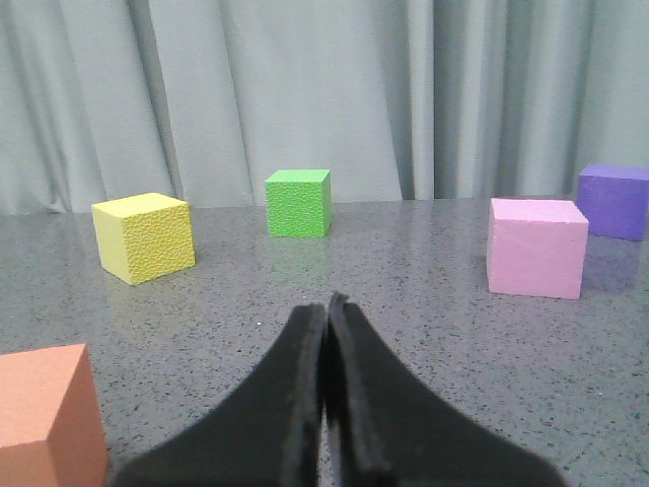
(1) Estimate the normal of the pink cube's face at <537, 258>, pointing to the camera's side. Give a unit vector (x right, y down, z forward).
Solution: (-0.28, 0.33, -0.90)
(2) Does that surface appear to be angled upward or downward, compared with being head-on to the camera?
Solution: Downward
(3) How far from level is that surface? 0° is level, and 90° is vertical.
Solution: 89 degrees
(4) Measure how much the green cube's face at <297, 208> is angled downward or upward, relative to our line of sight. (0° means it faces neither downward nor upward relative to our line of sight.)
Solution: 16 degrees downward
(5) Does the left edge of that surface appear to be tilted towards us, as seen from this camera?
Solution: No
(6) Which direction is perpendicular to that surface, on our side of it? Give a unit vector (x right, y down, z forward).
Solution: (-0.13, 0.34, -0.93)
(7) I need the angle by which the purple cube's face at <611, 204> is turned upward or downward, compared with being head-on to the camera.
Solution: 14 degrees downward
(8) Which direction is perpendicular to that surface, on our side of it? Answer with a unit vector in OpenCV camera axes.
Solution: (-0.57, 0.30, -0.77)
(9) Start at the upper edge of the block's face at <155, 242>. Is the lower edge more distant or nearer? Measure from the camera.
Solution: More distant
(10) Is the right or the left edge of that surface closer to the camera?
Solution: The left edge
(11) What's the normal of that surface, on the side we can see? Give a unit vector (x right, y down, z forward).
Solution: (0.69, 0.22, -0.69)
